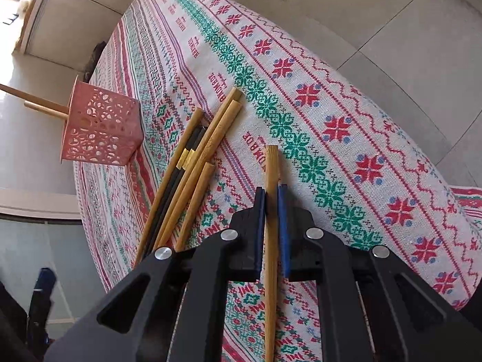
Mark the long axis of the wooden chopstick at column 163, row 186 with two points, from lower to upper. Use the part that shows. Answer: column 135, row 266 and column 200, row 108
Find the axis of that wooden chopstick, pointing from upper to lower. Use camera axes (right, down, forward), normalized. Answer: (-0.49, 0.80, 0.35)
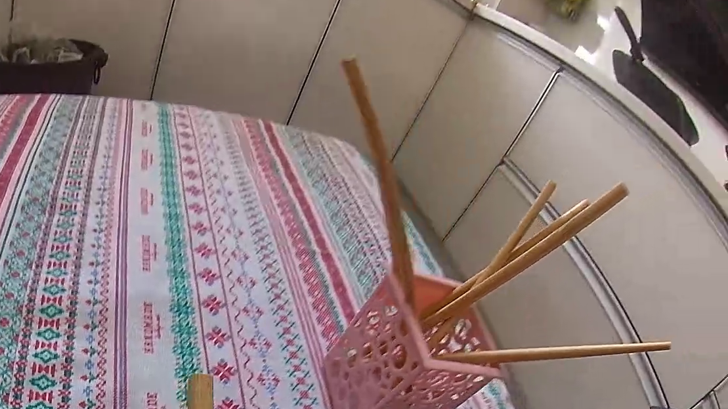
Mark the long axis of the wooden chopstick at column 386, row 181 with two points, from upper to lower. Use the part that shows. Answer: column 348, row 58 and column 409, row 309
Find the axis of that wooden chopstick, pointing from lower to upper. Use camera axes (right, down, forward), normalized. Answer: (-0.20, -0.91, -0.36)
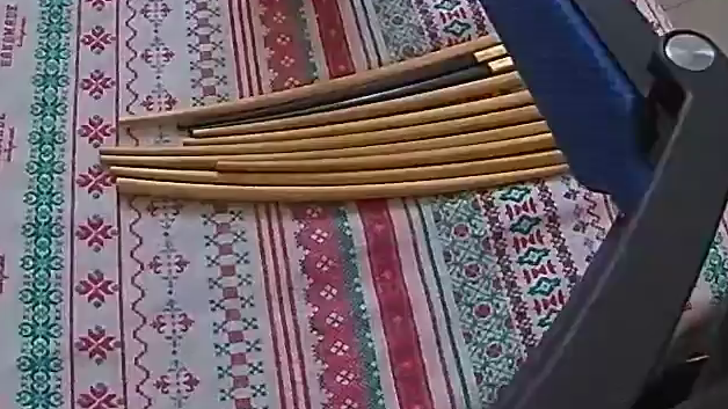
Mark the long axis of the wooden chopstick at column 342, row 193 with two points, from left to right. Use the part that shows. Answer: column 117, row 185 and column 566, row 170
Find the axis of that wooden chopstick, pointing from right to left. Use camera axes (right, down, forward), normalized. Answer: (-0.98, 0.01, -0.19)
